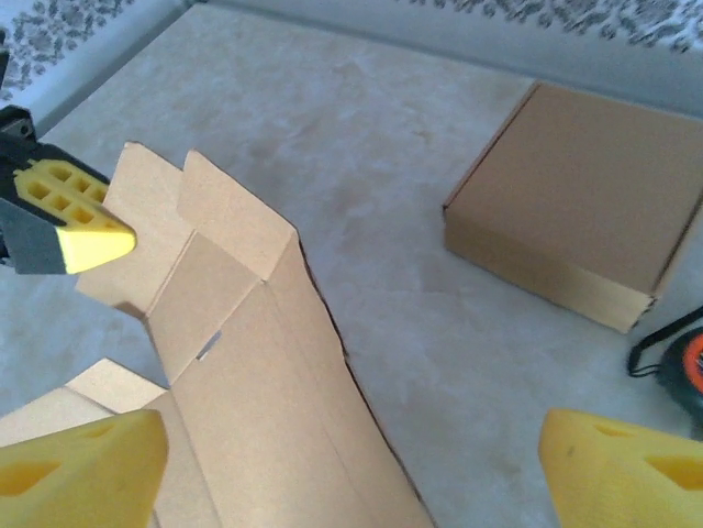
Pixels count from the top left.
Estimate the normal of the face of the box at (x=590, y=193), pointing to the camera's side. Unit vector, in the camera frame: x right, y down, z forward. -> x=-0.23, y=-0.49, z=-0.84
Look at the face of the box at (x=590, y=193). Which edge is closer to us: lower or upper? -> lower
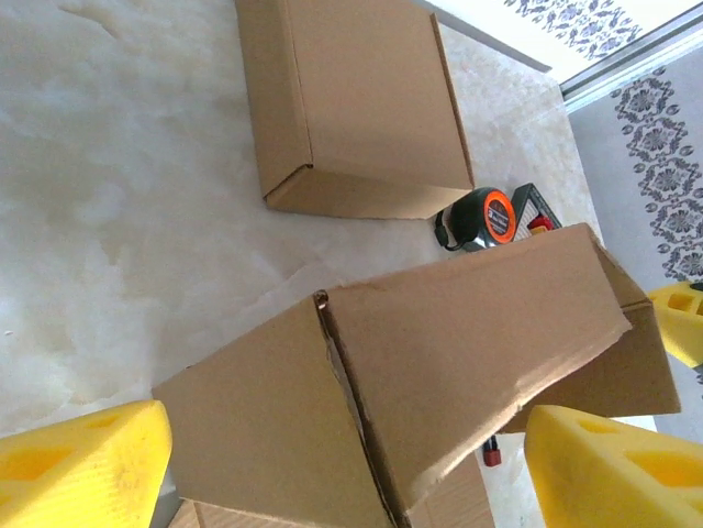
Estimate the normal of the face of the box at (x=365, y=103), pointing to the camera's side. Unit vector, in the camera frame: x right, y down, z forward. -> x=0.61, y=-0.24, z=-0.75
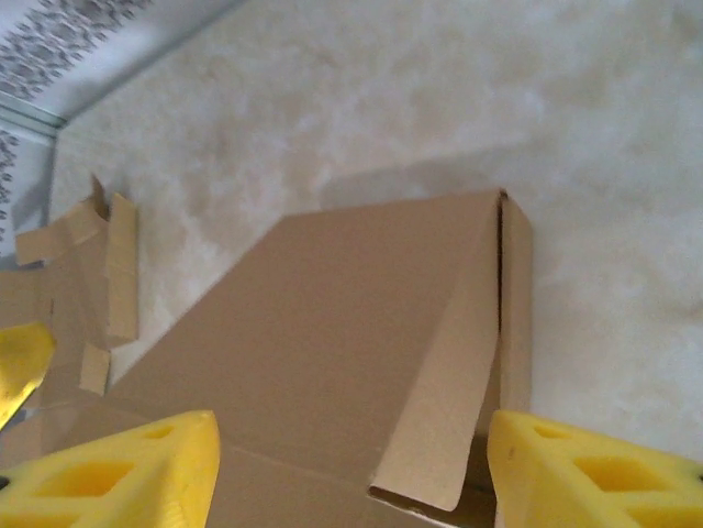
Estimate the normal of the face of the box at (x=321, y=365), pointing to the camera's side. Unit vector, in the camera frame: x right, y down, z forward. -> x=-0.35, y=-0.79, z=-0.50
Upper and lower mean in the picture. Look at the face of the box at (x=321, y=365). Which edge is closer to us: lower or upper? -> lower
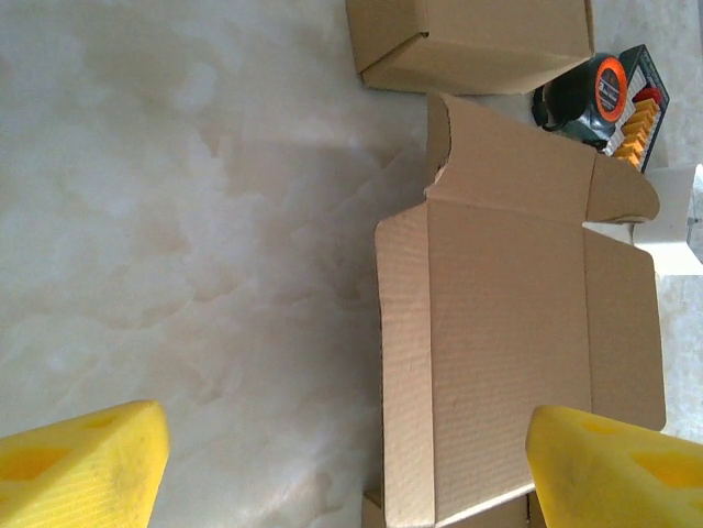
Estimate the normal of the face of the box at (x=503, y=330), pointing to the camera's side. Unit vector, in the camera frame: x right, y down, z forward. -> x=0.56, y=-0.06, z=-0.83
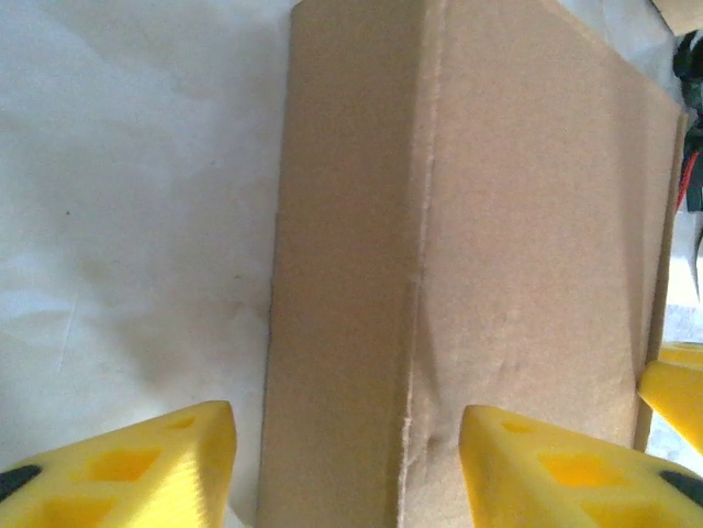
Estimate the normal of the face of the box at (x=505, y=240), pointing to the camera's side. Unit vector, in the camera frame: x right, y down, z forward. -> x=0.64, y=0.11, z=-0.76
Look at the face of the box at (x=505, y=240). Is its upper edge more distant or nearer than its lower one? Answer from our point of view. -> nearer
